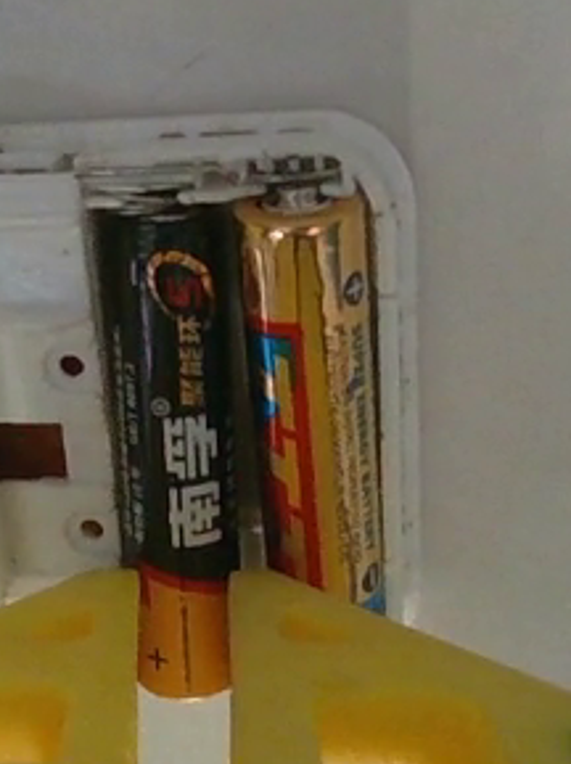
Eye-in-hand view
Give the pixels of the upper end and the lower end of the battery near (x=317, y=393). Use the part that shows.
(x=304, y=184) and (x=330, y=614)
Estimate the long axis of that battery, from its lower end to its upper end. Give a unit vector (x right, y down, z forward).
[-0.06, -0.90, -0.43]
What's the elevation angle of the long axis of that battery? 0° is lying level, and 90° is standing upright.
2°.
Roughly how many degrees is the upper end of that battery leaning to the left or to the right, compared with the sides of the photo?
3° left.
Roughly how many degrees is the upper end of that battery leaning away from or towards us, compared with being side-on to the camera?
28° towards.
